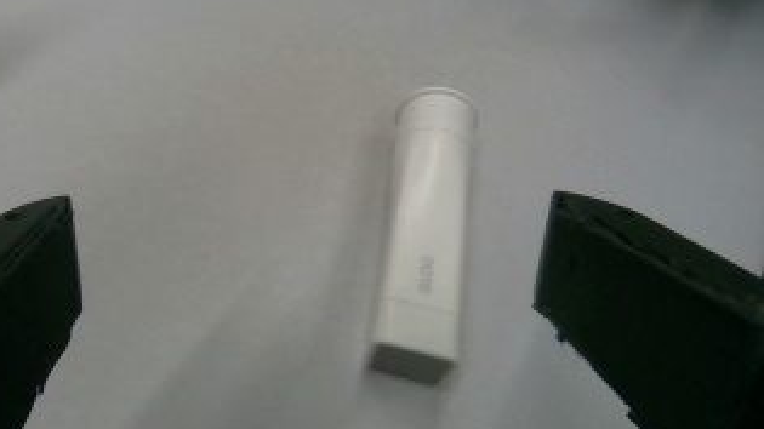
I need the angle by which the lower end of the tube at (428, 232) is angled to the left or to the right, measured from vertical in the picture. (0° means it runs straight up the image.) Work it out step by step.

Ends: lower (412, 381); upper (443, 88)
Result: to the left by 6°

